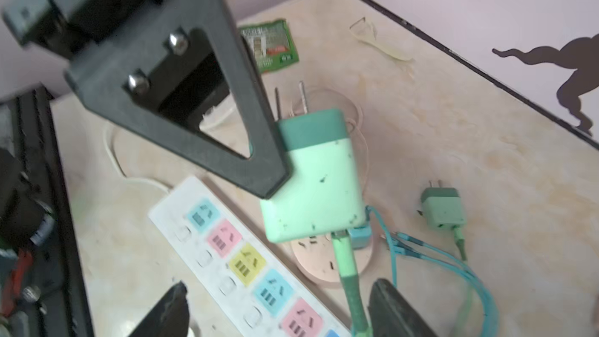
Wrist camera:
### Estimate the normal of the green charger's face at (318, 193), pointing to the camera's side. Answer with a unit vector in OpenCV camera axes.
x=0.00, y=0.04, z=-1.00

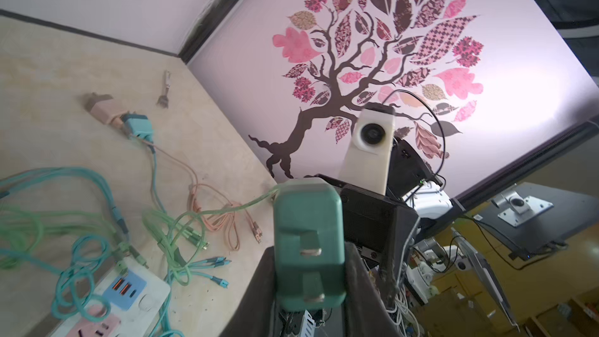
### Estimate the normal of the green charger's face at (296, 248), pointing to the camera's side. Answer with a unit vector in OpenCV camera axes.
x=0.01, y=0.06, z=-1.00

